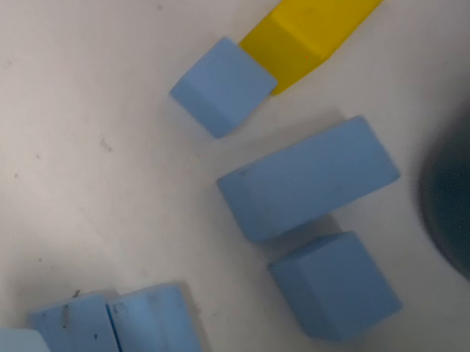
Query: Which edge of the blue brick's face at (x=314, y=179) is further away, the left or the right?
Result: the right edge
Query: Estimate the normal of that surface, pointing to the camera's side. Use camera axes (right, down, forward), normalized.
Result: (0.55, -0.25, -0.79)
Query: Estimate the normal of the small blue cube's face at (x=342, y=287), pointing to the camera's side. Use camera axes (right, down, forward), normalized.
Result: (0.50, -0.29, -0.82)
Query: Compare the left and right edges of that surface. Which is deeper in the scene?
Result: the right edge
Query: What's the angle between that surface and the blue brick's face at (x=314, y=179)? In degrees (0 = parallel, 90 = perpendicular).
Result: 4°
